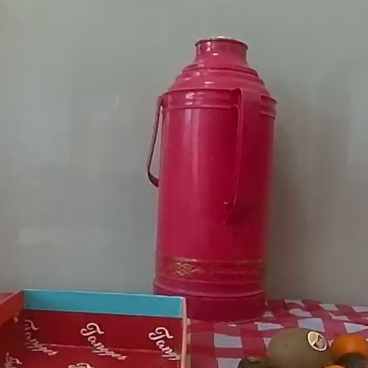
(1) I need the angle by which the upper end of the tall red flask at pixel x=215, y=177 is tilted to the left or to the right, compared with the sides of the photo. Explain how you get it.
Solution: Ends: upper x=217, y=37; lower x=211, y=320
Result: 1° right
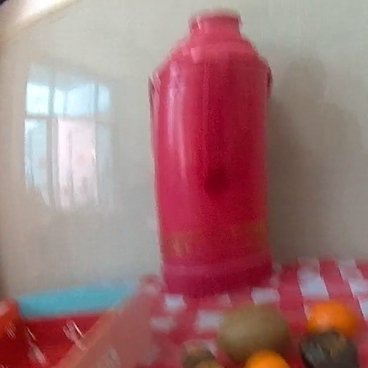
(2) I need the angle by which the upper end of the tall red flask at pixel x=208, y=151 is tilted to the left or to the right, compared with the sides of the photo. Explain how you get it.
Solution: Ends: upper x=213, y=13; lower x=220, y=292
Result: 1° left
